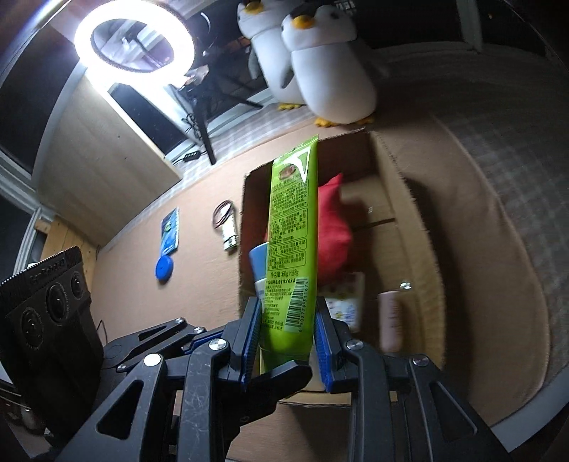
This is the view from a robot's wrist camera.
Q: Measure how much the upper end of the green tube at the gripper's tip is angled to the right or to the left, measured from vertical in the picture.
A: To the right by 2°.
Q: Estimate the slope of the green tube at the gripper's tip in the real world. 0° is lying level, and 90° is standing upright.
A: 5°.
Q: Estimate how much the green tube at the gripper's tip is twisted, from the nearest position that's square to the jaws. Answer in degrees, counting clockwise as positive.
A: 2
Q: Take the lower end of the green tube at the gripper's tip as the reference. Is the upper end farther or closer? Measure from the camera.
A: Farther.
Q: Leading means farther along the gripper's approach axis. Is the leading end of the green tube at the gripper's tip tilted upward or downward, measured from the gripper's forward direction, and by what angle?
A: Upward by 58°.
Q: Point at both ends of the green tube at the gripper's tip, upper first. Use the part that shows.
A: x=295, y=135 and x=288, y=373
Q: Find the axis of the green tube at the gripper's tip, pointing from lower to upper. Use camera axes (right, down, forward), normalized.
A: [0.04, -0.93, 0.36]
